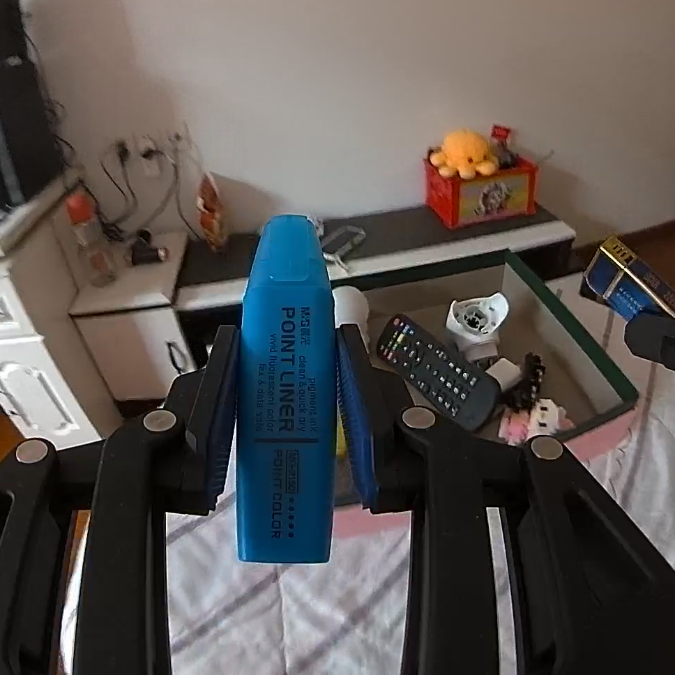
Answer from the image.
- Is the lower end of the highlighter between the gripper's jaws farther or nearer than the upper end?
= nearer
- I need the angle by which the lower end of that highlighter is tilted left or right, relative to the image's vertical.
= 1° left
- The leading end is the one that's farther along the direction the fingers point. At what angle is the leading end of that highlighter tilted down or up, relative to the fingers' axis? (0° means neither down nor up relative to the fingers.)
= 39° up
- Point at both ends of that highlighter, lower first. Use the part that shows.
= column 284, row 563 and column 287, row 215
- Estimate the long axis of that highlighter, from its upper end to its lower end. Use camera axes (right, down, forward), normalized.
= x=0.05, y=0.93, z=-0.35
